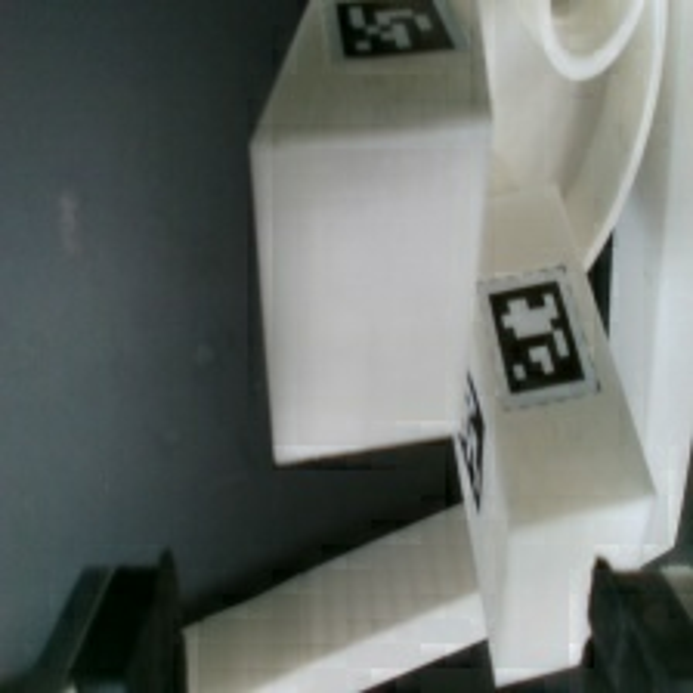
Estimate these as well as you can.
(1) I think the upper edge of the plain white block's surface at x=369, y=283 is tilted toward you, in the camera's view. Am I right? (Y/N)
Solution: Y
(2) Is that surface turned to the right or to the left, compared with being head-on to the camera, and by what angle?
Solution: 10° right
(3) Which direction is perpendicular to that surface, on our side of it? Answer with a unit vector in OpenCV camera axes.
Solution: x=0.10, y=0.58, z=-0.81
